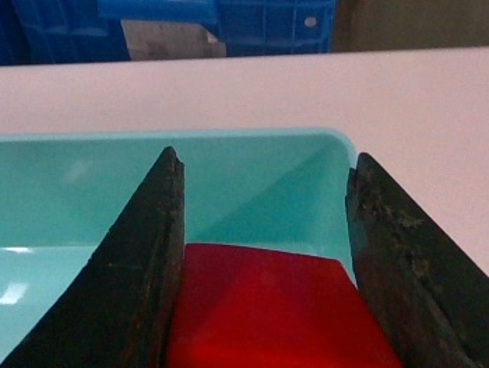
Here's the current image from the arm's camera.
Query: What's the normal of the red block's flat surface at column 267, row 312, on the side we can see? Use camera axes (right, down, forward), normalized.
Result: x=0.05, y=-0.89, z=-0.46
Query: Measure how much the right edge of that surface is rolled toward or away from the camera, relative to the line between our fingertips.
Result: away by 1°
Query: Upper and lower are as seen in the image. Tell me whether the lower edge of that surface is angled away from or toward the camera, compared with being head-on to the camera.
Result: toward
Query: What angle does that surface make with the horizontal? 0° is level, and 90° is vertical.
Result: 29°
